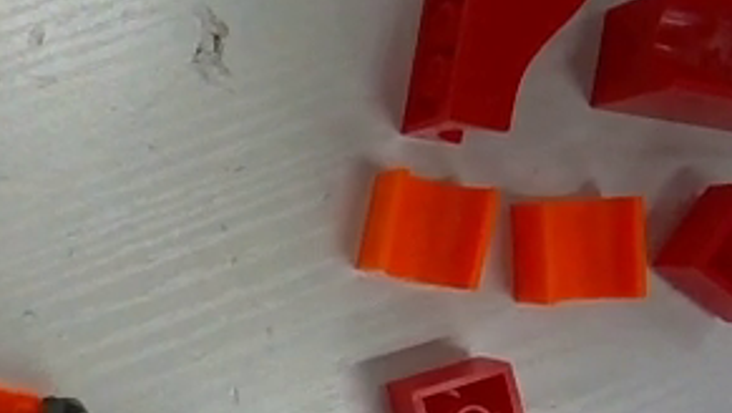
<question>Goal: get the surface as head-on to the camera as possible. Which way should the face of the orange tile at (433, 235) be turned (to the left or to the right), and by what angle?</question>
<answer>turn it left by 16°</answer>
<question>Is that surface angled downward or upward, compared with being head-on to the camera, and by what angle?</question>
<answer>0°</answer>
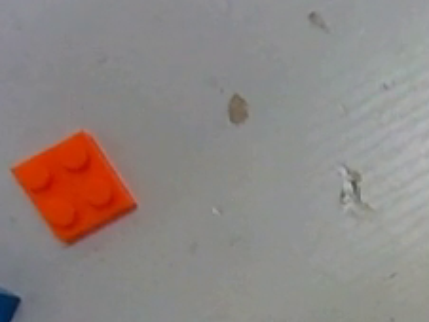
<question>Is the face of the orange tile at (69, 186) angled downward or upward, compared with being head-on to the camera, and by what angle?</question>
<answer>up by 13°</answer>
